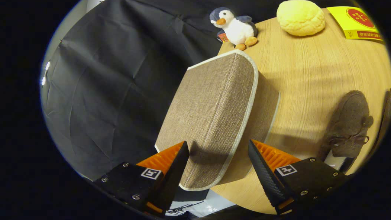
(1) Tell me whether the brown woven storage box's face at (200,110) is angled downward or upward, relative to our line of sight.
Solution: Upward.
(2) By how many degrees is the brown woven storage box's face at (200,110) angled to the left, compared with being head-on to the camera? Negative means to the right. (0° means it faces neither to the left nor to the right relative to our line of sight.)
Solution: 57
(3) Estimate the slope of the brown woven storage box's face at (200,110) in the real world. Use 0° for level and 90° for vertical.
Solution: 3 degrees.
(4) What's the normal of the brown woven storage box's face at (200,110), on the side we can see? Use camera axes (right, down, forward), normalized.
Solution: [-0.82, -0.30, -0.48]
